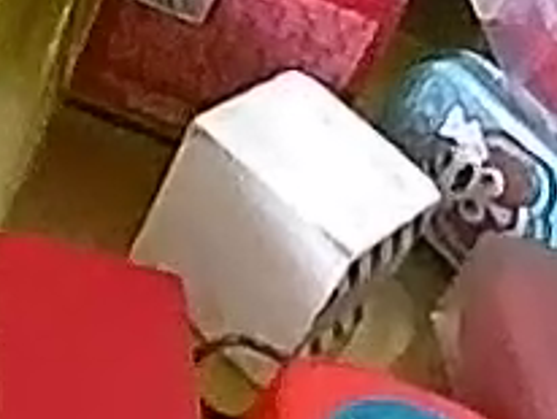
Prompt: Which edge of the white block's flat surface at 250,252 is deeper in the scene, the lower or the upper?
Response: Lower

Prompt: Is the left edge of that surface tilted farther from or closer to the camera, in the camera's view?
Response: Farther

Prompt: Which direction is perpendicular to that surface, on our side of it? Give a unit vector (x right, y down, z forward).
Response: x=-0.47, y=0.31, z=-0.82

